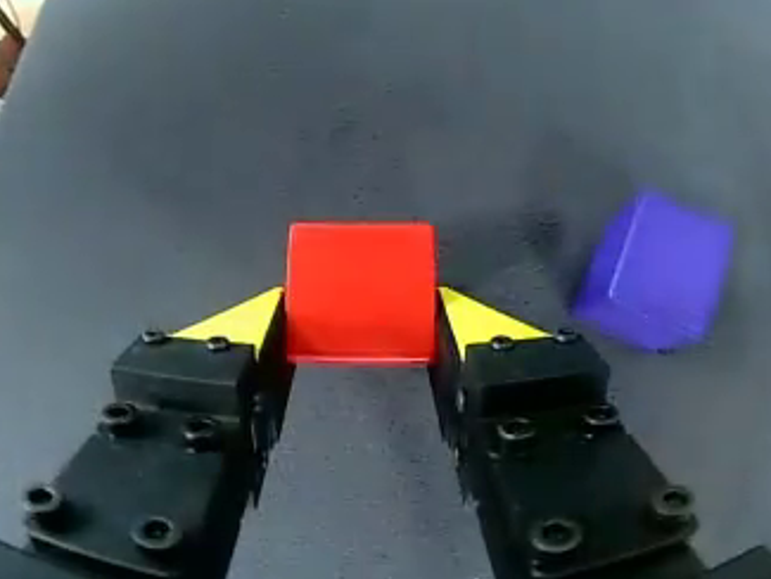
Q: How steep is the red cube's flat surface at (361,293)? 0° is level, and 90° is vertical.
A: 4 deg.
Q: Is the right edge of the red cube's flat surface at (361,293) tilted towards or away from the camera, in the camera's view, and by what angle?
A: 0 deg.
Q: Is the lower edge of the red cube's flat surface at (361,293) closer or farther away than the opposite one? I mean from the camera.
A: Closer.
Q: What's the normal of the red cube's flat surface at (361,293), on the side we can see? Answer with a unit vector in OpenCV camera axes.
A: (0.04, -0.19, -0.98)
